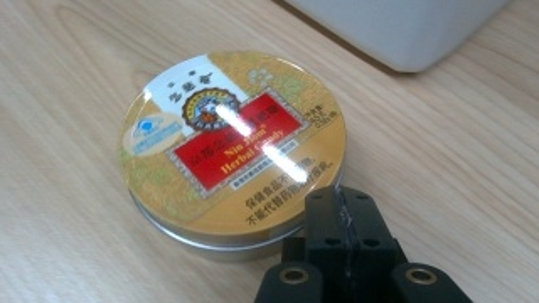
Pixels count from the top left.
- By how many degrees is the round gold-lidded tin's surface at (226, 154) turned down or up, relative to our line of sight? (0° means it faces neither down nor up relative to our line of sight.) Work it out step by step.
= Normal (right, down, forward): x=-0.04, y=-0.52, z=-0.86
Result: Up by 31 degrees
